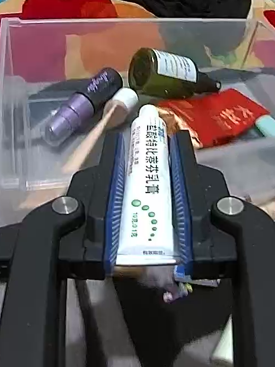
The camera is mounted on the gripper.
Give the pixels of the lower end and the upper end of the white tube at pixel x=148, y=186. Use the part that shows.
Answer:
x=146, y=267 and x=150, y=104
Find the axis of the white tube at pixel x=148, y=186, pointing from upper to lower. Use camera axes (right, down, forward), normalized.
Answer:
(-0.04, 0.73, -0.68)
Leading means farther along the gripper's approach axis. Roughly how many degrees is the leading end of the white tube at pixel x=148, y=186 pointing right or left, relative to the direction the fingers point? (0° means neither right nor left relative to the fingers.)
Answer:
right by 1 degree
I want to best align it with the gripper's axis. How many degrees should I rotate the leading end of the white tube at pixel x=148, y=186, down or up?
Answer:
turn it down by 10 degrees
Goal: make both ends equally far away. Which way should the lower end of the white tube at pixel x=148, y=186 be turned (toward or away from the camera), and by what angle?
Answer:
turn it away from the camera by 46 degrees
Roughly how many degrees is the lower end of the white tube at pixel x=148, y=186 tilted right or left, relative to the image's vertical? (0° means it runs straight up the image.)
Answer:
left by 1 degree
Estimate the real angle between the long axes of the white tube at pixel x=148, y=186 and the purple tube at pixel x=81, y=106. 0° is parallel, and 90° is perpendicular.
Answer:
32 degrees
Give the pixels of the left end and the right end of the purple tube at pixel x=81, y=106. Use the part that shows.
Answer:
x=46, y=142 and x=117, y=71
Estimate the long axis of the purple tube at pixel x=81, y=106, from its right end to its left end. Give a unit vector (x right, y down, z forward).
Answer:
(-0.52, 0.74, -0.43)
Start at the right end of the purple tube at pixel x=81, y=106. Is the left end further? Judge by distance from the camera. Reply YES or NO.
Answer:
NO
